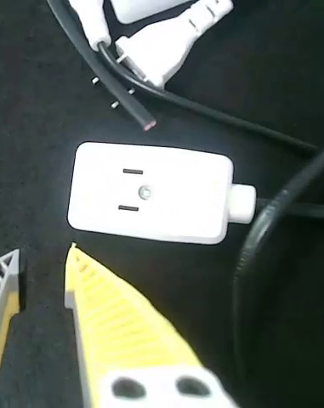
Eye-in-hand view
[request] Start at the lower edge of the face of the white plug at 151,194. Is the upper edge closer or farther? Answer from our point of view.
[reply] farther
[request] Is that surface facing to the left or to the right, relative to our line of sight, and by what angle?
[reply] 0 deg
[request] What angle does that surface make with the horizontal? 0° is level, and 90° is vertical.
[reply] 2 deg
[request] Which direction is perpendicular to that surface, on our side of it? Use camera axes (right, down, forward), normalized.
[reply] [0.03, -0.14, -0.99]
